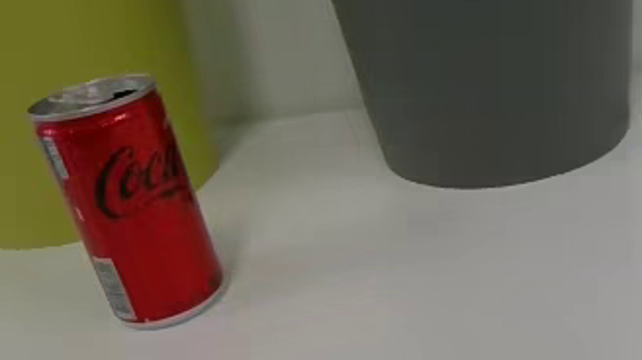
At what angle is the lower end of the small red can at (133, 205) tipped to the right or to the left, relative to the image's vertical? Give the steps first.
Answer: Ends: lower (176, 322); upper (89, 82)
Result: 20° to the right
